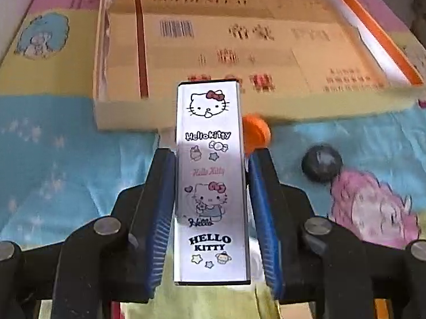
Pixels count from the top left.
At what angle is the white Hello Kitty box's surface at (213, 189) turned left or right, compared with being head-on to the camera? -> 6 deg left
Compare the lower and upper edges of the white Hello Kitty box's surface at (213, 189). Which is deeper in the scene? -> Upper
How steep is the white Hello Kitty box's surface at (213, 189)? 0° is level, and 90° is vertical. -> 21 deg
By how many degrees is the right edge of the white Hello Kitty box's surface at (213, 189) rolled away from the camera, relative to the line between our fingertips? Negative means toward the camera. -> -7
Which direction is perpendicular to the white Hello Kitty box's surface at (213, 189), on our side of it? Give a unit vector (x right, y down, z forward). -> (-0.10, -0.34, -0.94)
